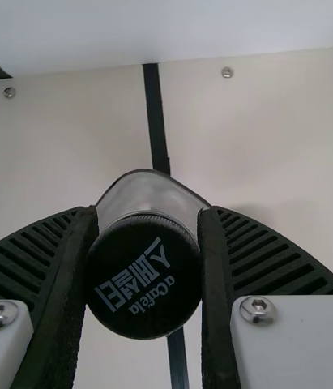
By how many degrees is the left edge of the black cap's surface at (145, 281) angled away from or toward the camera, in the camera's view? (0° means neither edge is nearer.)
4 degrees away.

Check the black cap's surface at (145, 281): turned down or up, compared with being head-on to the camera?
Down.

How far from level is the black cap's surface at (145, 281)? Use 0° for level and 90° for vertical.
14 degrees.

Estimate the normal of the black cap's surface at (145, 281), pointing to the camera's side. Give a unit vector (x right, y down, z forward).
x=0.00, y=0.13, z=-0.99

